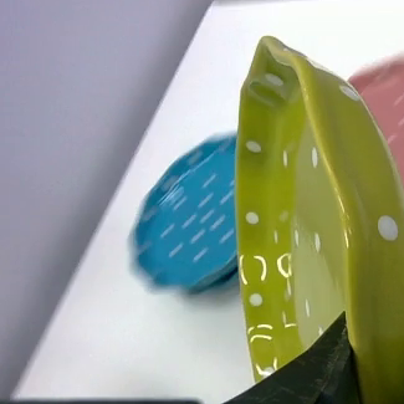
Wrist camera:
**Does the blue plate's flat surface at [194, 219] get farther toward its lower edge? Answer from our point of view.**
no

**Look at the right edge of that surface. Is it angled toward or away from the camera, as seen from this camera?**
toward the camera

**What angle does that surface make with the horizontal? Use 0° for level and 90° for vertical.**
5 degrees

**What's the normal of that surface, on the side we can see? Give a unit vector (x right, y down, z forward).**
x=-0.66, y=-0.47, z=-0.59

